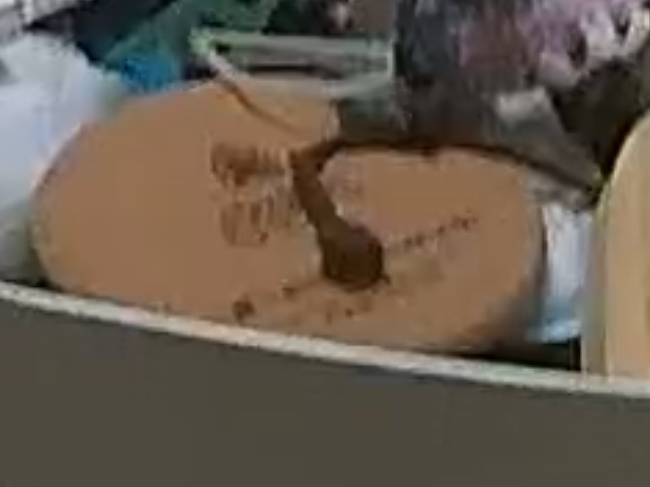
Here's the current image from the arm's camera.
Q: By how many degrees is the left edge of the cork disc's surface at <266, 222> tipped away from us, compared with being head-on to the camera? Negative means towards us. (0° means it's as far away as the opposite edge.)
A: -2
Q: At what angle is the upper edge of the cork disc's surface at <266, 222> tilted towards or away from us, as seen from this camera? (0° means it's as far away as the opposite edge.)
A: away by 53°
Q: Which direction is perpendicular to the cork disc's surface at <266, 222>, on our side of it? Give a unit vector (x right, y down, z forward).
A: x=0.04, y=-0.79, z=-0.61
